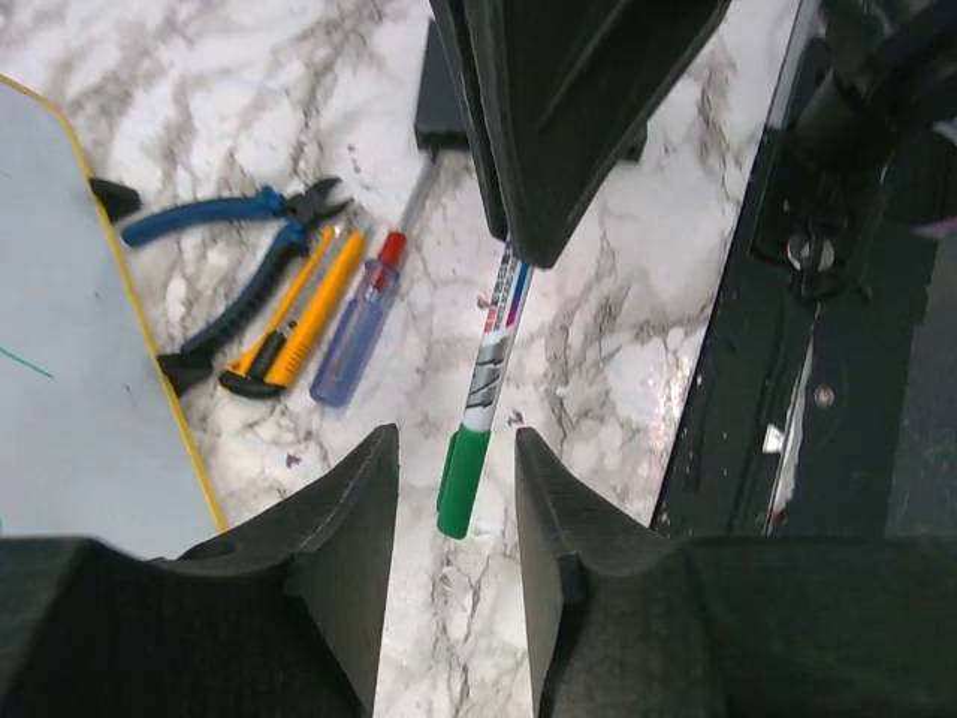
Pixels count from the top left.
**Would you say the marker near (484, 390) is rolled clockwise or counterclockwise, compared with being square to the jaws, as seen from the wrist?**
clockwise

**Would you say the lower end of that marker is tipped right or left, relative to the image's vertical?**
left

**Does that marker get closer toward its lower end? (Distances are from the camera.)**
no

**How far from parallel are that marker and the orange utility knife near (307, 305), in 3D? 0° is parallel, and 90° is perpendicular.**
38 deg

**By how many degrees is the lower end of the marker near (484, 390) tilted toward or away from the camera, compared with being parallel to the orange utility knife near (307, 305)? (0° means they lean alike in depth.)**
away by 37 deg

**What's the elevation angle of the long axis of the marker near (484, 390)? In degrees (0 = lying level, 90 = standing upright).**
36 deg

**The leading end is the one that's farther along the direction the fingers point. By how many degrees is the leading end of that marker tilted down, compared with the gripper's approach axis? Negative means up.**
-59

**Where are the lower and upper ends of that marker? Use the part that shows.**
(445, 535) and (522, 247)

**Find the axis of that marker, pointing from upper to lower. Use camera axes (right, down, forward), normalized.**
[-0.24, 0.92, 0.31]

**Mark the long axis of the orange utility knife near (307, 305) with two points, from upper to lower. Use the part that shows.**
(363, 210) and (251, 402)

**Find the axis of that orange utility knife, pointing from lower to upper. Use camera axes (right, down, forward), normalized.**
[0.39, -0.86, 0.33]

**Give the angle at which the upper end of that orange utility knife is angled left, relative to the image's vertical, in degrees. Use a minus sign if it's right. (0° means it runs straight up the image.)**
-30

